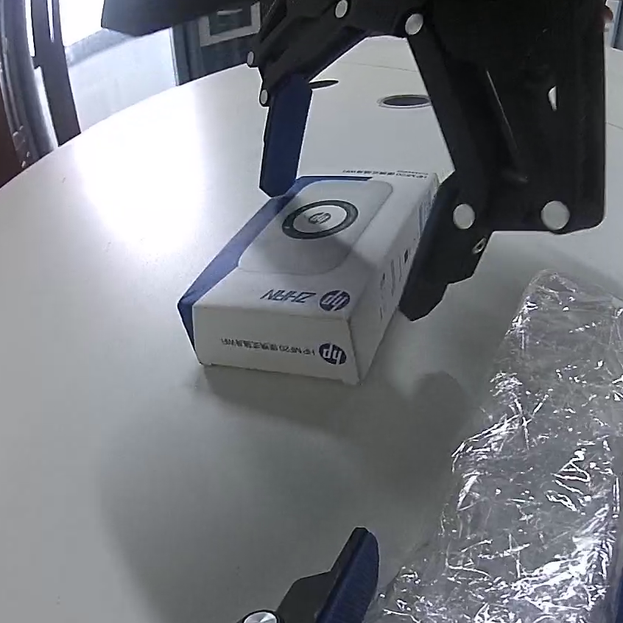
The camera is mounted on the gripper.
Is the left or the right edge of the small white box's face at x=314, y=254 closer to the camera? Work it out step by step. Normal (right, down, forward): (-0.19, -0.74, -0.64)
Result: Right
